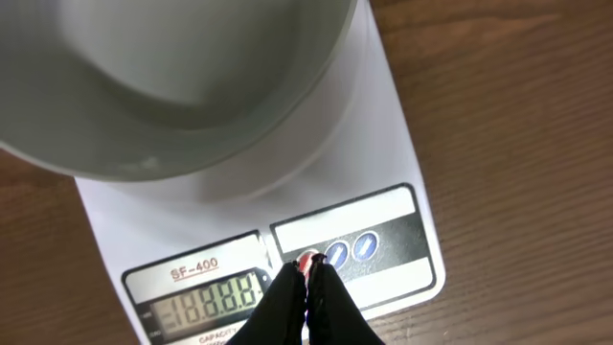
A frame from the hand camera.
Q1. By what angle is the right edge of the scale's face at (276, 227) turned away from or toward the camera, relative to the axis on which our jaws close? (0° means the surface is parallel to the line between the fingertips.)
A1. Away by 2 degrees

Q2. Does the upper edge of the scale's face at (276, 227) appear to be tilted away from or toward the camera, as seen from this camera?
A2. Toward

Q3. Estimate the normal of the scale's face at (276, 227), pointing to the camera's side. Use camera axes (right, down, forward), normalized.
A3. (0.03, 0.14, -0.99)

